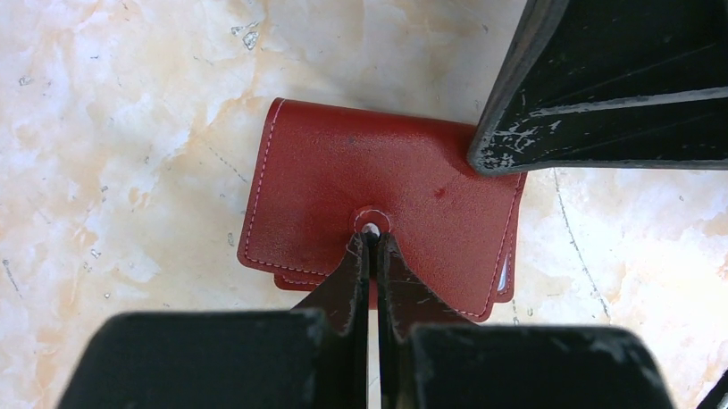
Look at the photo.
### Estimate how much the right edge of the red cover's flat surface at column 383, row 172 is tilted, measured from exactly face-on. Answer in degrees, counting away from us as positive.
2

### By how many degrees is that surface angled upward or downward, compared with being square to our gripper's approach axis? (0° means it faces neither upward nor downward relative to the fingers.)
up by 45°

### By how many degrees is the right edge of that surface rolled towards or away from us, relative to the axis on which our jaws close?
away by 1°

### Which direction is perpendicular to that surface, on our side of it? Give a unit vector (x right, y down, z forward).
x=-0.01, y=0.11, z=-0.99

